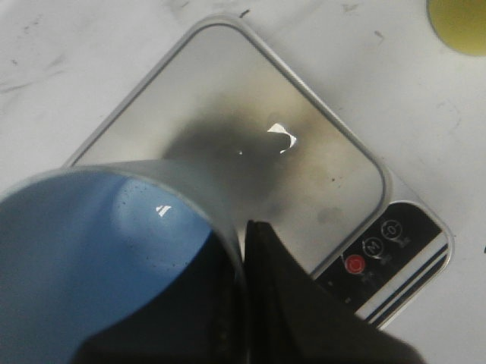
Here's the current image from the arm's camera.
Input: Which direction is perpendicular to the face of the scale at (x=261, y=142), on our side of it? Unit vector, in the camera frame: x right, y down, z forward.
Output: [-0.04, 0.09, -1.00]
